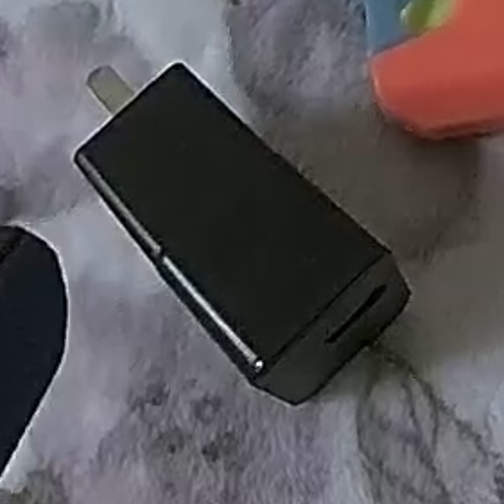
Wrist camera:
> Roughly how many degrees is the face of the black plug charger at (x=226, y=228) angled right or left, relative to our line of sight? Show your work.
Normal (right, down, forward): [-0.19, -0.28, -0.94]
Result: 13° left
